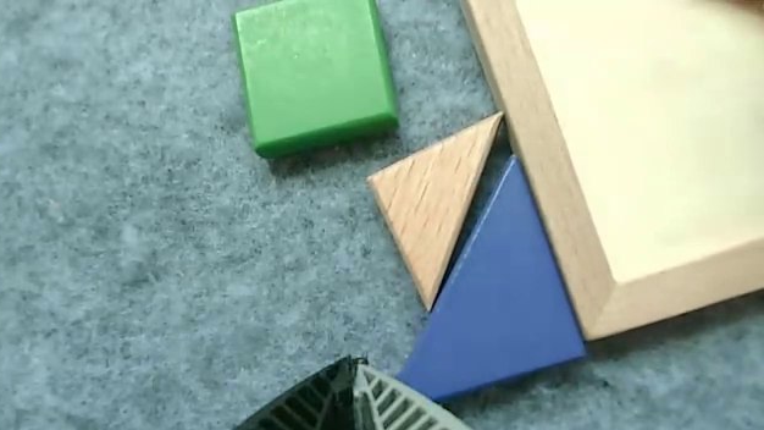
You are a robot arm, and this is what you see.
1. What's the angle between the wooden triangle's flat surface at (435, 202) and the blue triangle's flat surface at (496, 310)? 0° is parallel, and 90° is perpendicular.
0°.
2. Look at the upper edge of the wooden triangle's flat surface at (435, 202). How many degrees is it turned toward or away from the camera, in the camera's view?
15° away from the camera.
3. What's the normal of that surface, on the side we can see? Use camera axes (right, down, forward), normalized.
(-0.10, -0.23, -0.97)
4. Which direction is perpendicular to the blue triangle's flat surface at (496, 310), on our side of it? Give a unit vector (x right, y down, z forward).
(-0.09, -0.22, -0.97)
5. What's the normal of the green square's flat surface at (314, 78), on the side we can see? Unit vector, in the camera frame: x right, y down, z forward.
(-0.09, -0.20, -0.98)
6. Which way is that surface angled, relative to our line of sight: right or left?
Left.
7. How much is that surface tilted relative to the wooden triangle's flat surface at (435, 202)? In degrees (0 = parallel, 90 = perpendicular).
2°.
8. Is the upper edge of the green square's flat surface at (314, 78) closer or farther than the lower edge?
Farther.
